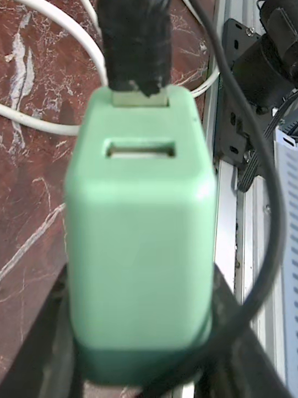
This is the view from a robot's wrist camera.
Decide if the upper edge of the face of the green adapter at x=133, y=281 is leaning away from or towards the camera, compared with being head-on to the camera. Towards.
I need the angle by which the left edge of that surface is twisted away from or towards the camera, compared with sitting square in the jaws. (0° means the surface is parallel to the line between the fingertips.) Away by 3 degrees.
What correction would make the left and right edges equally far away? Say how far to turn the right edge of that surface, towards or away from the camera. Turn it away from the camera by 5 degrees.
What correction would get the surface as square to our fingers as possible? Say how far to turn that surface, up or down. Turn it down by 10 degrees.
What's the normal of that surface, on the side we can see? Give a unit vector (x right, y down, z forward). (-0.02, 0.58, -0.82)
